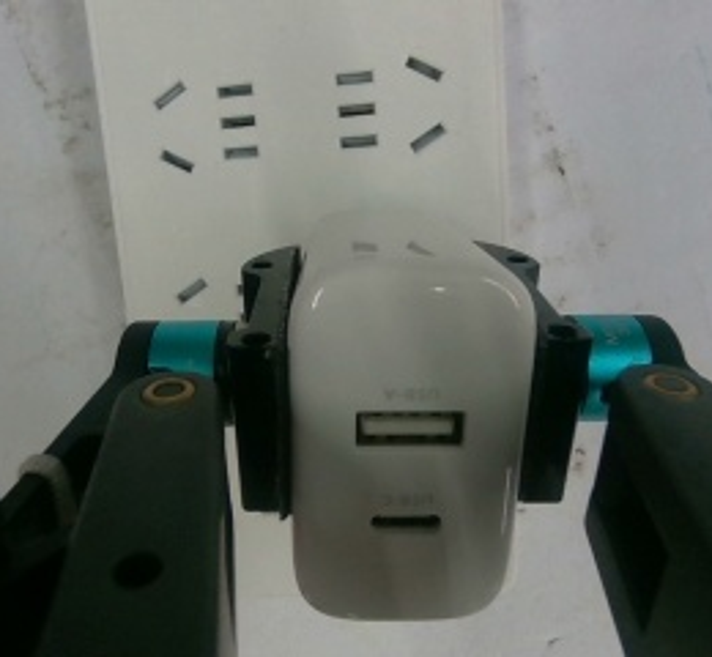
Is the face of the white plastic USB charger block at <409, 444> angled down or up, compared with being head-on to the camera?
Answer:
Down.
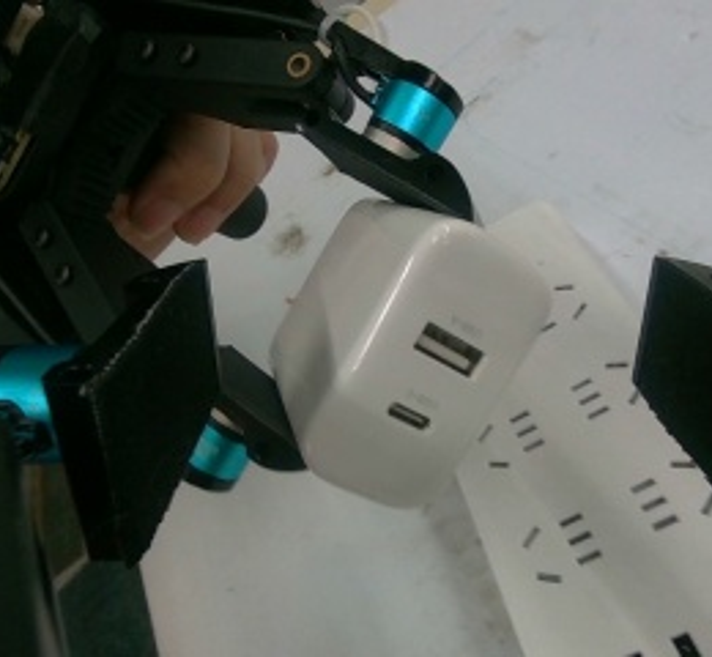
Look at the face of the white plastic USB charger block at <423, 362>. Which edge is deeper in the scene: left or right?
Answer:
Right.
